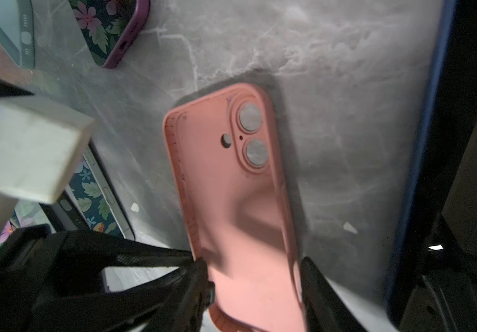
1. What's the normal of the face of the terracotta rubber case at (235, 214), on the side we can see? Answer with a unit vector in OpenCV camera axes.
x=-0.51, y=0.24, z=-0.82
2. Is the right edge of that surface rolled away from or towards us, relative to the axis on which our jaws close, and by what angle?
28° towards us
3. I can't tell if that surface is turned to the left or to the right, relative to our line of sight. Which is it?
To the left
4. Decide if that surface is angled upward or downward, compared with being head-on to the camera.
Downward
